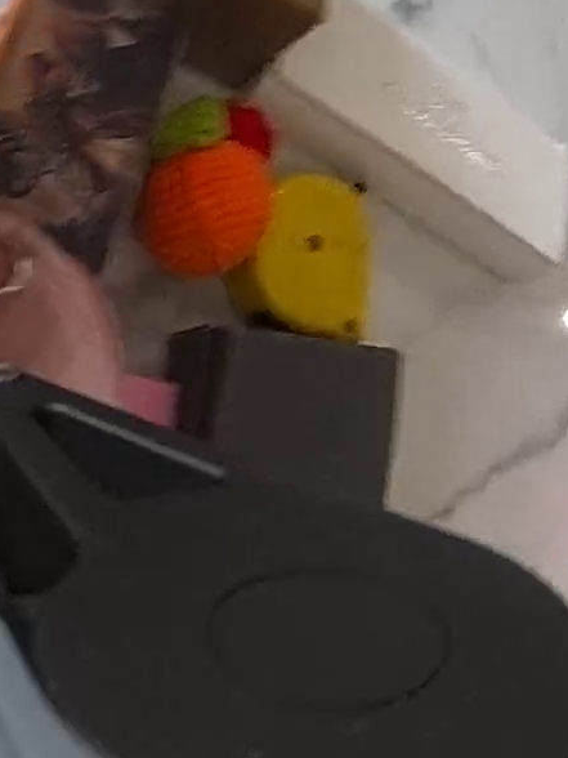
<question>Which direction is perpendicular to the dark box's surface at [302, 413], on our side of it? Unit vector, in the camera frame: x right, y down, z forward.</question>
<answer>x=0.59, y=-0.07, z=-0.80</answer>
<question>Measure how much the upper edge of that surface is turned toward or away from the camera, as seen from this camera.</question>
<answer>Away by 3°.</answer>
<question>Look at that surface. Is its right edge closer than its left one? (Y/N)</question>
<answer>N</answer>
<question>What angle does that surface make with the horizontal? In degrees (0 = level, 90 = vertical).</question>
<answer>0°.</answer>
